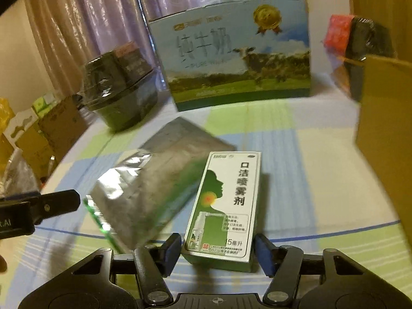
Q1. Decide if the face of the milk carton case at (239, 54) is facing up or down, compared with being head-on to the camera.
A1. Down.

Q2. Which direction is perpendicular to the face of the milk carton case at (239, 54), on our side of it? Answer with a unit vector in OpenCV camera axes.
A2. x=-0.12, y=0.62, z=-0.77

